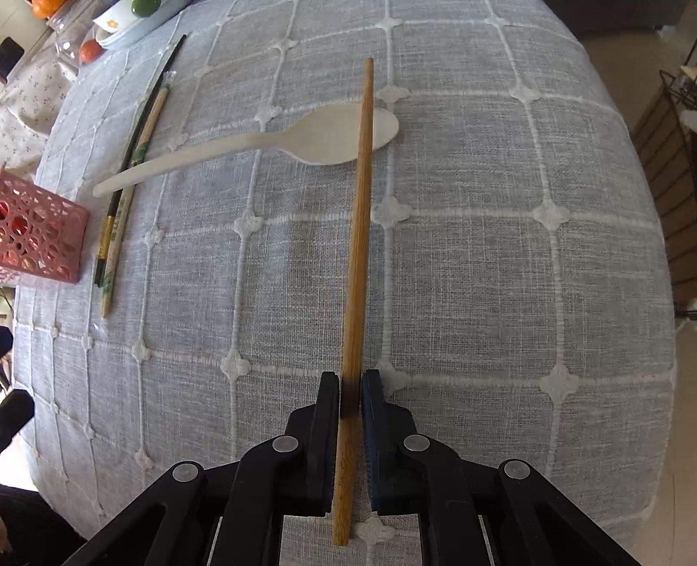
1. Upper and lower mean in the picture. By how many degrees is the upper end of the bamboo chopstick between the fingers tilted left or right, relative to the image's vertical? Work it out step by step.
Ends: upper (369, 58); lower (340, 545)
Result: 3 degrees right
